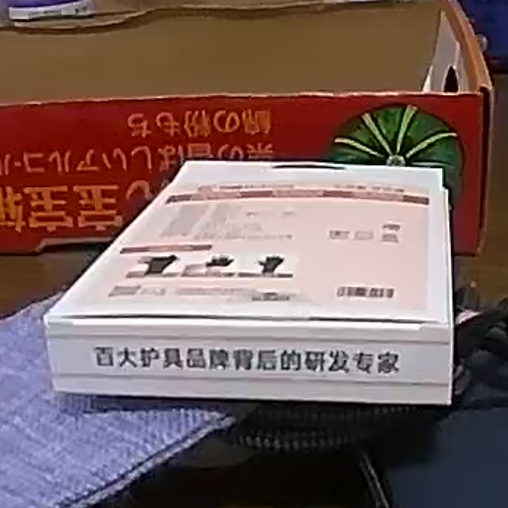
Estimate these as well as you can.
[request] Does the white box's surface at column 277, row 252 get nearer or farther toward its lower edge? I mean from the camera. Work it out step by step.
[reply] Normal (right, down, forward): x=-0.05, y=-0.95, z=-0.31
Result: Nearer
